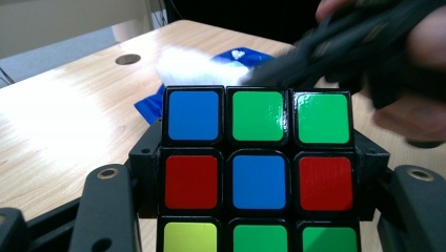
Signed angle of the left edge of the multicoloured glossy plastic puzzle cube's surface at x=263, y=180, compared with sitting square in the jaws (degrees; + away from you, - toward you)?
3
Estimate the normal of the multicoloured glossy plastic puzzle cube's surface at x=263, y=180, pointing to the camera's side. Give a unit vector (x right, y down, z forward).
x=-0.06, y=-0.12, z=-0.99
